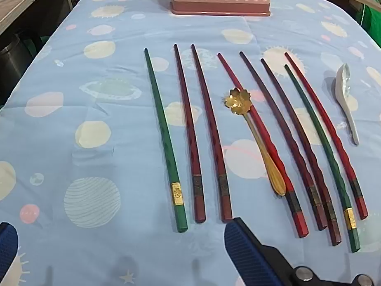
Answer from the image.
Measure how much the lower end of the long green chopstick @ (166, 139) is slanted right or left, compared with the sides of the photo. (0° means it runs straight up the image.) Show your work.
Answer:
Ends: lower (182, 232); upper (145, 48)
Result: right by 12 degrees
